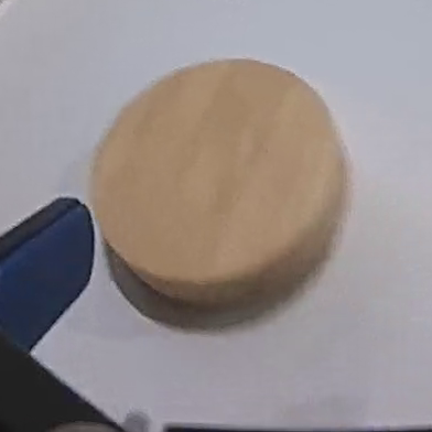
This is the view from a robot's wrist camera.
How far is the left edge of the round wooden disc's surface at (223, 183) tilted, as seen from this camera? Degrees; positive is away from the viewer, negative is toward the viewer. 20
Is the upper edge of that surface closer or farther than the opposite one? Farther.
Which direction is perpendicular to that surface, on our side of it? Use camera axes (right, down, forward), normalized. [-0.31, -0.44, -0.84]
